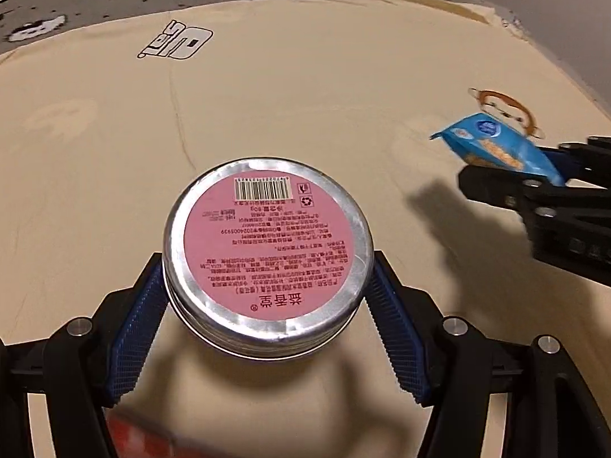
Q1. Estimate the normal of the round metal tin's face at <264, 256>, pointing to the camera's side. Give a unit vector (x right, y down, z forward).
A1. (0.18, -0.47, -0.86)

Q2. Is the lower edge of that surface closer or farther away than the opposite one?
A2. closer

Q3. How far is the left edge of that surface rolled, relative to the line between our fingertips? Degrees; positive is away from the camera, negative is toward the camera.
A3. -5

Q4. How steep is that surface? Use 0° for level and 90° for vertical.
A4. 5 deg

